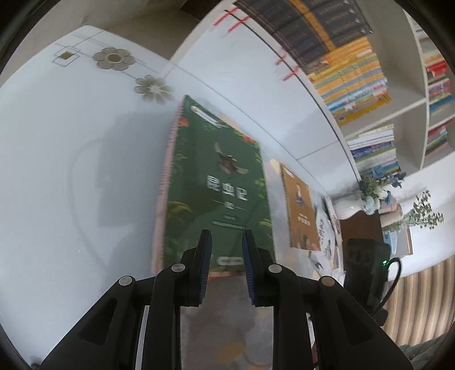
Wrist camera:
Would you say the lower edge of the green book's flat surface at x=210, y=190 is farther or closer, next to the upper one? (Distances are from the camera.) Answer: Closer.
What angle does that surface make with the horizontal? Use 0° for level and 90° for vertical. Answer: 3°.
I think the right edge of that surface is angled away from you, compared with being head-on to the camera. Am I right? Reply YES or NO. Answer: YES
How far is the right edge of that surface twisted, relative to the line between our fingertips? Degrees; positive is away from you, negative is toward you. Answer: 42
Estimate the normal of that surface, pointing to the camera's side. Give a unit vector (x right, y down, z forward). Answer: x=0.69, y=-0.34, z=-0.64
